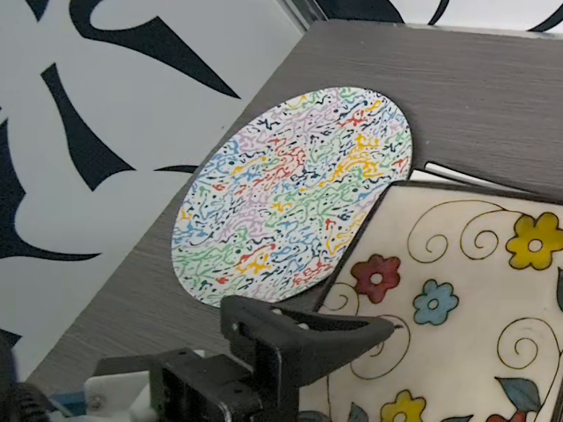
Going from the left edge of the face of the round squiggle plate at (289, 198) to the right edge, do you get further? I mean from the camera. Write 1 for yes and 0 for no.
0
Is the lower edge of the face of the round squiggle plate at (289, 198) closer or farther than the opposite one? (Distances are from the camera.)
Closer
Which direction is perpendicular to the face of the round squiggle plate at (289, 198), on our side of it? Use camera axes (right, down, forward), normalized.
x=-0.61, y=-0.55, z=-0.58
